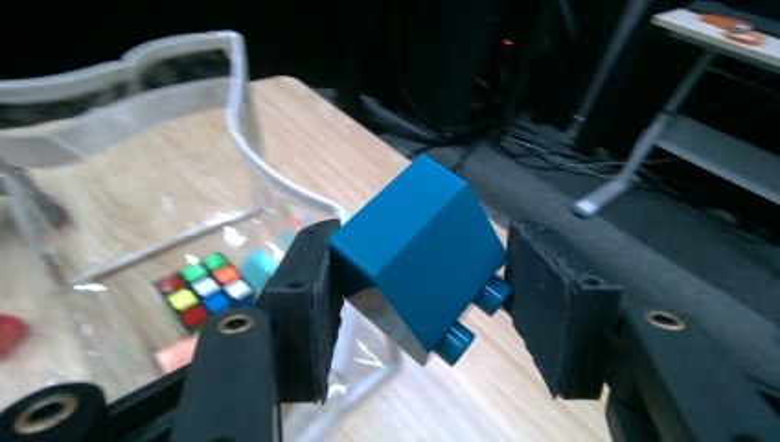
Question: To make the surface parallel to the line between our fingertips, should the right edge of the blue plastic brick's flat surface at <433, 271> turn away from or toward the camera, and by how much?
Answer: Turn it 28° toward the camera.

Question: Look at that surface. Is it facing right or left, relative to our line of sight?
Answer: Right.

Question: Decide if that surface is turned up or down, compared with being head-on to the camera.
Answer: Down.

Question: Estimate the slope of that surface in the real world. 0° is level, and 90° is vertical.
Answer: 56°.

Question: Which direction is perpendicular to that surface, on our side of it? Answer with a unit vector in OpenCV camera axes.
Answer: (0.48, 0.15, -0.86)

